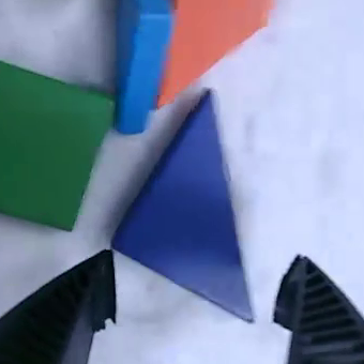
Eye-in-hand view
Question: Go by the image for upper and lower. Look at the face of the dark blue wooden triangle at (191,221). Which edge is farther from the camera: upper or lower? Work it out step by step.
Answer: Normal (right, down, forward): x=0.21, y=0.09, z=-0.97
Result: lower

